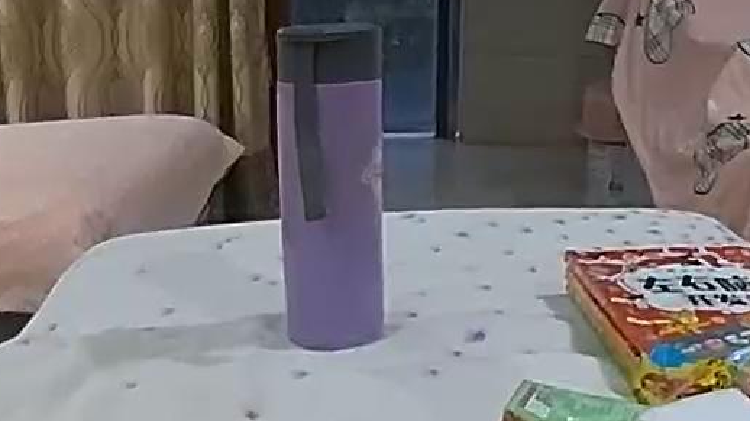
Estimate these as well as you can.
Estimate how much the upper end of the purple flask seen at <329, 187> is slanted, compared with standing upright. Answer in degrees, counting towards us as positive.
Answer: 0
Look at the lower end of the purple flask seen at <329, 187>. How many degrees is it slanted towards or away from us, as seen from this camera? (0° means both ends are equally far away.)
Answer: Away by 15 degrees.
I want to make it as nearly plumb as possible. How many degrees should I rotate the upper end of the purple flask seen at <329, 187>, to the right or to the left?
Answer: 0 degrees.
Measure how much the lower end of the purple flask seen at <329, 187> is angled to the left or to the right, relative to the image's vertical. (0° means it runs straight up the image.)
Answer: Right by 2 degrees.
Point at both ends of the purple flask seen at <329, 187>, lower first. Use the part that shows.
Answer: <337, 350> and <327, 24>
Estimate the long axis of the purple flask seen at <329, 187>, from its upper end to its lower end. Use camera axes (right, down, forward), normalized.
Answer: (0.02, 0.96, 0.27)
